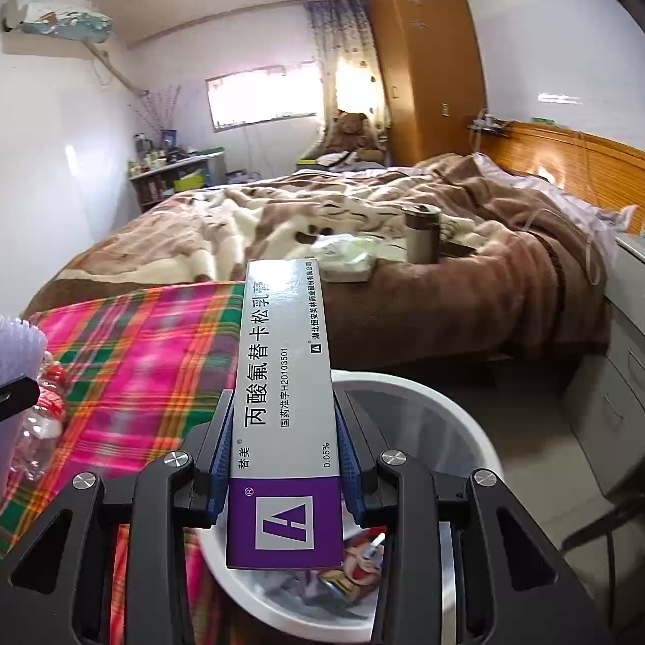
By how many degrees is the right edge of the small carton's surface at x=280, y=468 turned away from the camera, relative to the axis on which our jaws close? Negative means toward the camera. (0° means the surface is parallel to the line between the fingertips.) -5
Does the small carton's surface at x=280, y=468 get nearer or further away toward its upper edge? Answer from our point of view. further away
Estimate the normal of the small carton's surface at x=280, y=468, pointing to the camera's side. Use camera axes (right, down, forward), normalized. (0.02, -0.65, -0.76)
